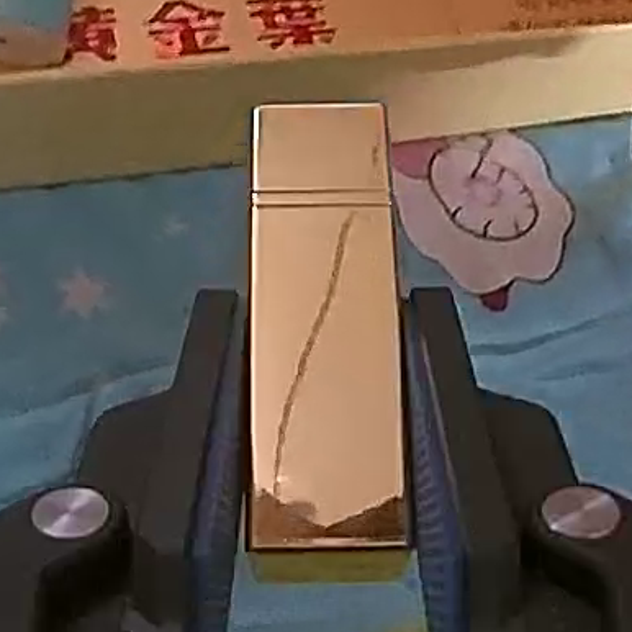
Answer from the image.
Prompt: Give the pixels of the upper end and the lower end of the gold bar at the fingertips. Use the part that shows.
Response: (318,104) and (333,578)

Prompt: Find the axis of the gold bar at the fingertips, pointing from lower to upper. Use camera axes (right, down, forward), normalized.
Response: [-0.02, -0.89, 0.46]

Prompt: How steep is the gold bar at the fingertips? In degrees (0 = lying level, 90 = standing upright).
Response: 6 deg

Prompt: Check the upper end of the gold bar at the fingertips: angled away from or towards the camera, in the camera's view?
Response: Away

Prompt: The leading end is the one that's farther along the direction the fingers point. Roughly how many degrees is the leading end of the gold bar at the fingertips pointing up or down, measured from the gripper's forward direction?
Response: 33 deg up

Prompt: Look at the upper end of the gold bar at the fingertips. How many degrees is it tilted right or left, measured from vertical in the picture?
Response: 2 deg left

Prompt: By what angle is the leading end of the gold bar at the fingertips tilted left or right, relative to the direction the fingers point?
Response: 2 deg left

